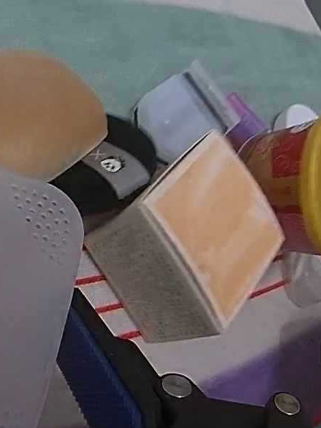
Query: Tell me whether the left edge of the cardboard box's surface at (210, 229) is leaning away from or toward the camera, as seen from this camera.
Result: Toward the camera
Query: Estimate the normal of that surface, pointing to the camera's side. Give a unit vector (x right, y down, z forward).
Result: (0.57, -0.29, -0.77)
